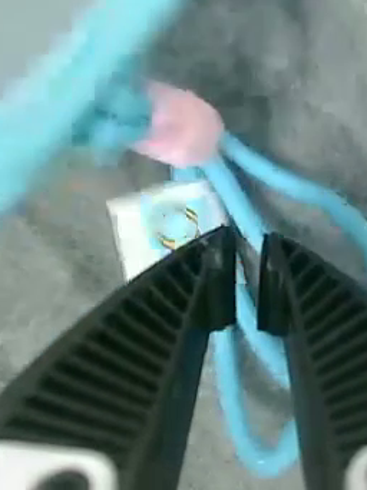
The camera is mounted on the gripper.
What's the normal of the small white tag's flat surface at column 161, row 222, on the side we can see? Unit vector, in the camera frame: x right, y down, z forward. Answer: (-0.16, 0.04, -0.99)
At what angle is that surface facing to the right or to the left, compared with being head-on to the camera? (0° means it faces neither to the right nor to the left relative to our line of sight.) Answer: 11° to the left
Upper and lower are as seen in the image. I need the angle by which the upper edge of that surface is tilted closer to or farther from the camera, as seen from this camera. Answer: 0°
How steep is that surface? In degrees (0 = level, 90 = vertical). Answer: 3°
